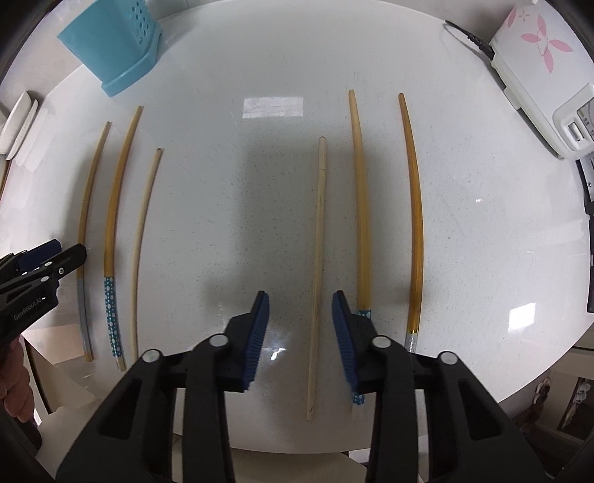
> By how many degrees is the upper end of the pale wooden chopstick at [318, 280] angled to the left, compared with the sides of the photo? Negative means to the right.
-3
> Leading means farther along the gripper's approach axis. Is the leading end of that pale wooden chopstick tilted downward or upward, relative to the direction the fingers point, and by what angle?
Upward by 67 deg.
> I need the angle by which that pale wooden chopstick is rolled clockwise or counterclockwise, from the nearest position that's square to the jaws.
Clockwise by 3 deg.
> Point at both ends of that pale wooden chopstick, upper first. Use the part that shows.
[322, 136] and [308, 421]
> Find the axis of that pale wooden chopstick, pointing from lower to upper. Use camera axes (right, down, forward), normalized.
[0.05, -0.99, 0.14]
